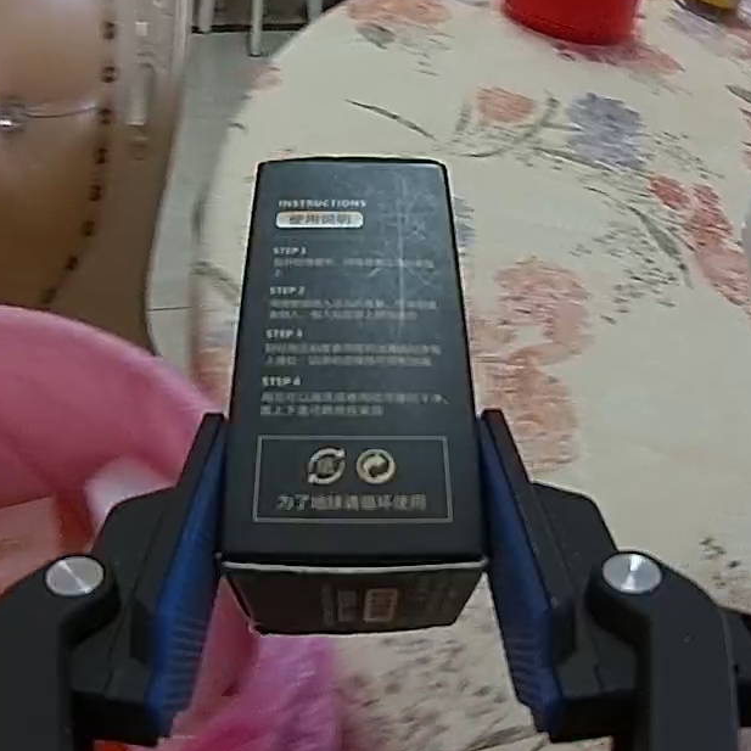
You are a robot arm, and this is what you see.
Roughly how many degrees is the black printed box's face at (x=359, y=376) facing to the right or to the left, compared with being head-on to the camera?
to the right by 2 deg
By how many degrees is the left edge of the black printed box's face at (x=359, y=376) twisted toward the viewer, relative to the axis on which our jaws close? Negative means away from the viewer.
1
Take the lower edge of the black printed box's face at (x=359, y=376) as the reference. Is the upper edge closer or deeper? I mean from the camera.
deeper
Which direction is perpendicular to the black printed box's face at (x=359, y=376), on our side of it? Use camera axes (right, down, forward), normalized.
(0.05, -0.52, -0.85)
